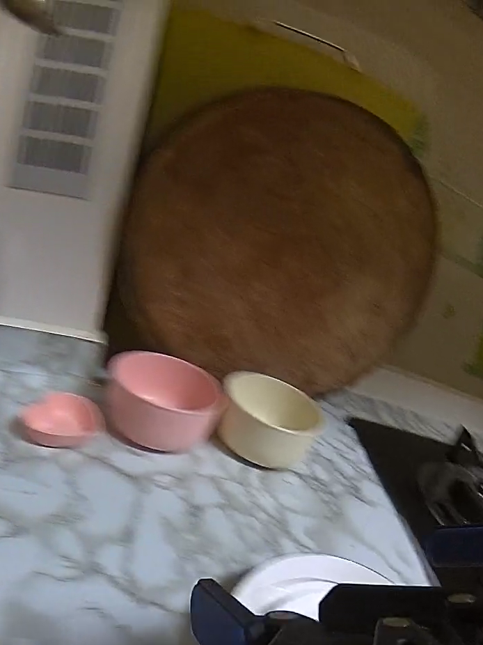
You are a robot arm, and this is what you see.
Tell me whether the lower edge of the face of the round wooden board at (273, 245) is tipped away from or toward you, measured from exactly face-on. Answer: away from me
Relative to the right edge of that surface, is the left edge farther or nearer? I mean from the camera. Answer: nearer
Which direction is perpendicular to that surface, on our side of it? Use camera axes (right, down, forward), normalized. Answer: x=0.30, y=0.45, z=-0.84
